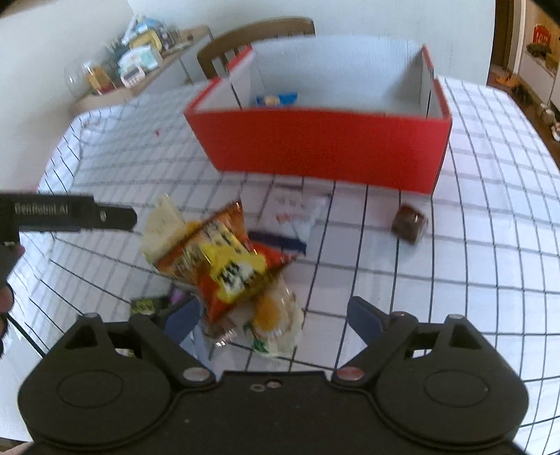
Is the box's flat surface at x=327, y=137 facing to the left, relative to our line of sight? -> yep
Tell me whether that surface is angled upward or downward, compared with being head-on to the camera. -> down
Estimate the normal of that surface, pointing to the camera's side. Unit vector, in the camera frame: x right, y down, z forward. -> x=-0.29, y=0.88, z=-0.37
